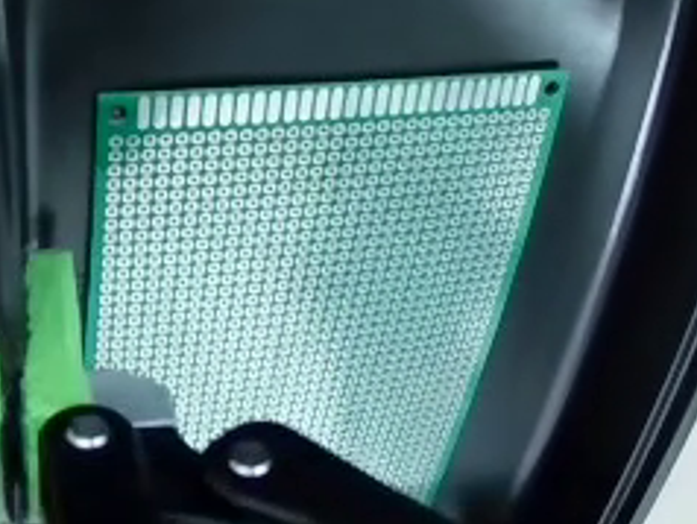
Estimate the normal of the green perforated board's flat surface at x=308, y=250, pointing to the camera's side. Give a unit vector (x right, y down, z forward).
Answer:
x=0.34, y=0.61, z=-0.72
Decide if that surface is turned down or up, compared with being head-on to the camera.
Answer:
Down
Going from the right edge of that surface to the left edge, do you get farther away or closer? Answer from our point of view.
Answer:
Closer
